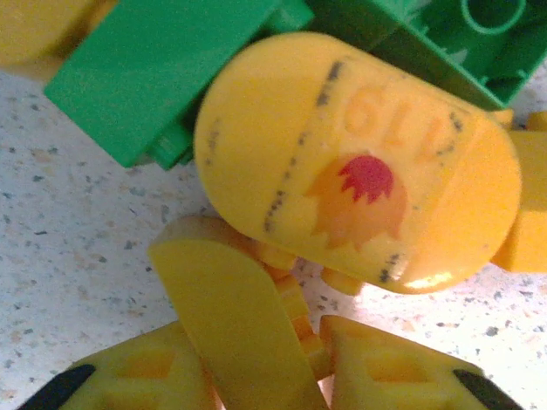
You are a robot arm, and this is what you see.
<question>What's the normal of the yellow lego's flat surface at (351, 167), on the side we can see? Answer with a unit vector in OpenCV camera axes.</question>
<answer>(0.05, 0.19, -0.98)</answer>
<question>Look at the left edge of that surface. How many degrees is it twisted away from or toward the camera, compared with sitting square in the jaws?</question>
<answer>3 deg toward the camera.</answer>
